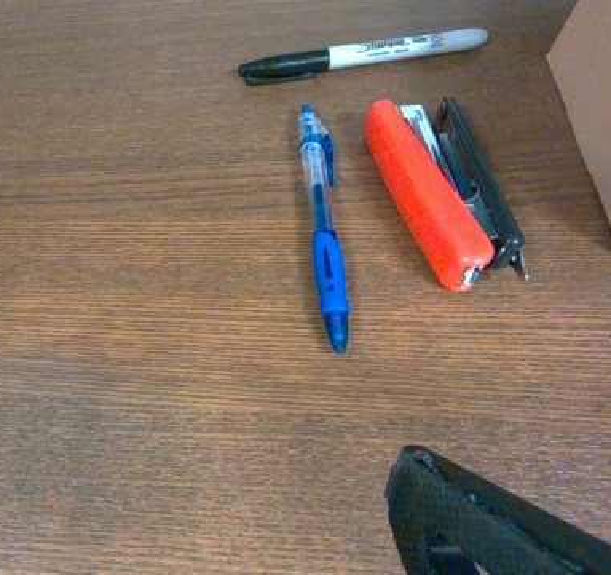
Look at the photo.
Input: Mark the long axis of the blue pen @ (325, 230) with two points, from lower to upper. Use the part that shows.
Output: (339, 353) and (310, 103)
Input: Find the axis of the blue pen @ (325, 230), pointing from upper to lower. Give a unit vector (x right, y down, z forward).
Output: [0.06, 0.83, -0.55]
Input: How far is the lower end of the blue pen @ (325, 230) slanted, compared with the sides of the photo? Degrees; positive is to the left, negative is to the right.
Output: -7
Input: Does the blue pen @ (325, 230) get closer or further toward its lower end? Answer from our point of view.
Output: Closer
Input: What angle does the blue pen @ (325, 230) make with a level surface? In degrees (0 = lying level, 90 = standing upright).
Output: 2 degrees
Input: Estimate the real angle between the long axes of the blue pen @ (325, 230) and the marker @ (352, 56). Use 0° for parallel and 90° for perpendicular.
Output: 82 degrees
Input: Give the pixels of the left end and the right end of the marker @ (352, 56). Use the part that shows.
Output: (238, 75) and (487, 34)
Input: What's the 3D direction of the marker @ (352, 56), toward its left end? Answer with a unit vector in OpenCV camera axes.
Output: [-0.98, 0.12, -0.18]
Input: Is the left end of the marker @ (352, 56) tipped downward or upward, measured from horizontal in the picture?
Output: Down
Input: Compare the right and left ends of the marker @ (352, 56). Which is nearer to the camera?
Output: Left
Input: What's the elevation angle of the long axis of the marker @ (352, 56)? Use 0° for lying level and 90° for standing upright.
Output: 1 degree
